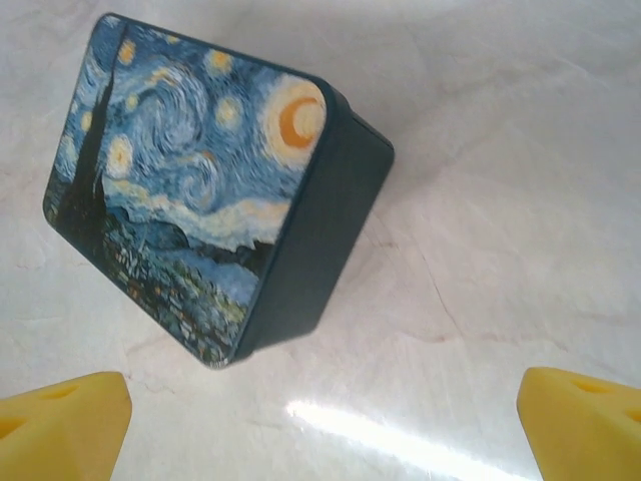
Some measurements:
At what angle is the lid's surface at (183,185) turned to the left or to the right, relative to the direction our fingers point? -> left by 32°
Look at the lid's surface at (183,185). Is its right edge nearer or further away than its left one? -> nearer
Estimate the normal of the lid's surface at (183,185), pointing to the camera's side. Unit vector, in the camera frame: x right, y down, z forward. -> [-0.49, -0.03, -0.87]
